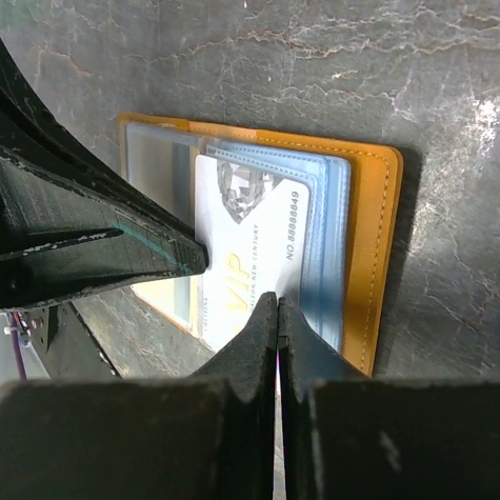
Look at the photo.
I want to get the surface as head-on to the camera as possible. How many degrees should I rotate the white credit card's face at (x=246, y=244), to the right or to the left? Turn it 47 degrees to the right.
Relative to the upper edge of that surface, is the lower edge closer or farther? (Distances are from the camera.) Farther.
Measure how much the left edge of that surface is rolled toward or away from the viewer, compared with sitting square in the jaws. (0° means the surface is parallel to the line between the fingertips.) 41 degrees away from the viewer.
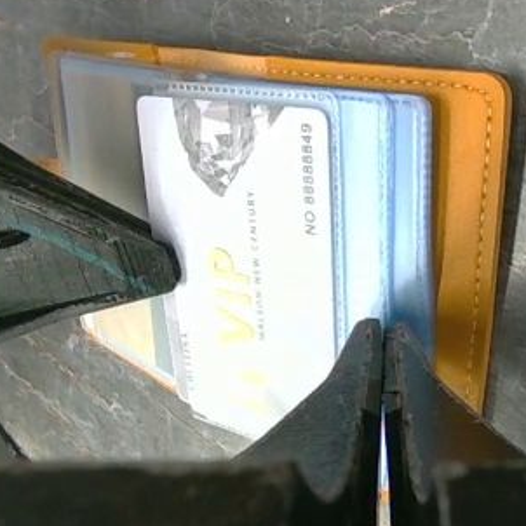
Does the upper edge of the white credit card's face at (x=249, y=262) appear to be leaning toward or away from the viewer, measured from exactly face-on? Toward the viewer.
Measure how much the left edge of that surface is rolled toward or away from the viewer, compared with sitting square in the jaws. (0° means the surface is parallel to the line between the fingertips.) 32 degrees away from the viewer.
